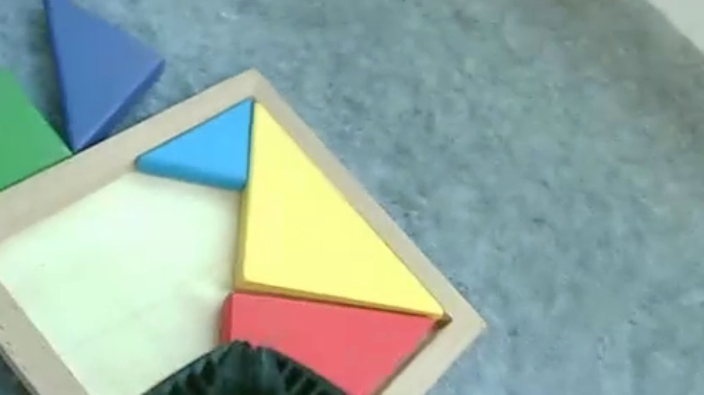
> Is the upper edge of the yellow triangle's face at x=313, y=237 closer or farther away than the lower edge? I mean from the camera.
Farther away.
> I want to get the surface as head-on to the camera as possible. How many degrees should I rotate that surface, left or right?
Turn it left by 26°.
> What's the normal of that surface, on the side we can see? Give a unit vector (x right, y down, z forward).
[0.44, -0.49, -0.76]
